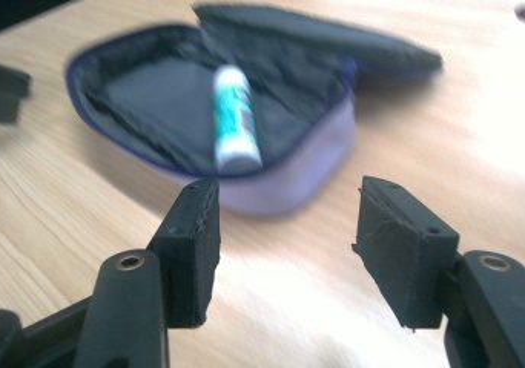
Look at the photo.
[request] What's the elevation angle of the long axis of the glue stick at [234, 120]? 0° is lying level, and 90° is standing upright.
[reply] 4°.
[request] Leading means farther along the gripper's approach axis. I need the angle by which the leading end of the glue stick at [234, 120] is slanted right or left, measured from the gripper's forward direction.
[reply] 6° left.
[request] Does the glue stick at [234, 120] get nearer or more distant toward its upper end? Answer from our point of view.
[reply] More distant.
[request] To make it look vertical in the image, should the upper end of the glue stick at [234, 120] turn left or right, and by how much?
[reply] Turn it 4° right.
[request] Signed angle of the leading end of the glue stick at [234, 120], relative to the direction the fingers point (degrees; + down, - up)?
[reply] -26
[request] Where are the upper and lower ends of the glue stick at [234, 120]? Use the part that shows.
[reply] [229, 64] and [237, 173]
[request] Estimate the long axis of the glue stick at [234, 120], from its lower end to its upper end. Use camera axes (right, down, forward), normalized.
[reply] x=-0.10, y=-0.69, z=0.72
